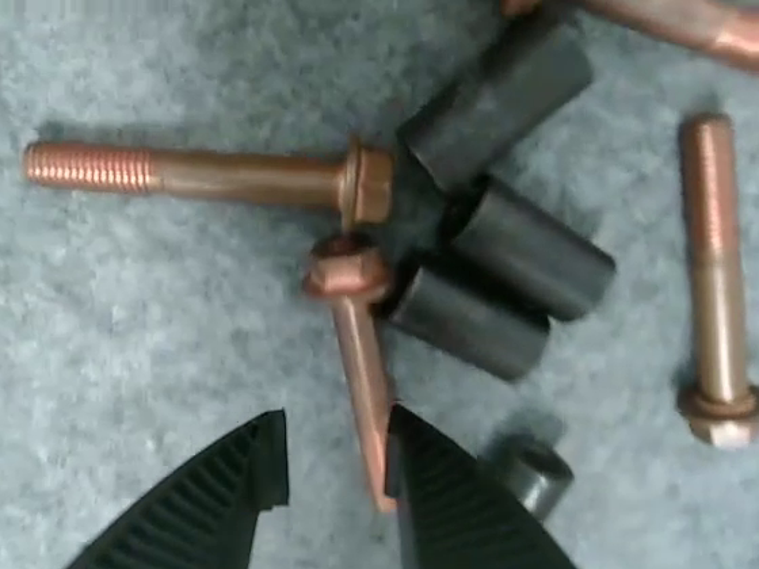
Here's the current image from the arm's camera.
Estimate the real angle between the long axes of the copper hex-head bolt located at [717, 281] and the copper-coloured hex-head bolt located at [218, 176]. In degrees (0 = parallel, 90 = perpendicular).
71 degrees.
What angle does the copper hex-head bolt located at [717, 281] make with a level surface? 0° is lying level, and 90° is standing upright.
4 degrees.
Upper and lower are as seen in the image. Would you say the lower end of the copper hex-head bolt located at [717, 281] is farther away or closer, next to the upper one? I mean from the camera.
Farther away.
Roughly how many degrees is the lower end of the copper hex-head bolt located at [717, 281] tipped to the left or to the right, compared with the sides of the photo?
Right by 4 degrees.
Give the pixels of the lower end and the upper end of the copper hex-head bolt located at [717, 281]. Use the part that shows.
[727, 446] and [706, 113]
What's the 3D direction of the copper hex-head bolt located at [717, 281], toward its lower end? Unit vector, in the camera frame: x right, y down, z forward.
x=0.23, y=0.93, z=0.28
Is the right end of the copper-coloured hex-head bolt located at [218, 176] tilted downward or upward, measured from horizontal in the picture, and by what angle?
Down by 4 degrees.
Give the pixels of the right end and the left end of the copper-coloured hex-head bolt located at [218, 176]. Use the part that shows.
[392, 189] and [23, 161]
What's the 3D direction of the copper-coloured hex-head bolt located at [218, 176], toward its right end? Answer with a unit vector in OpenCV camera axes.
x=1.00, y=0.09, z=0.02
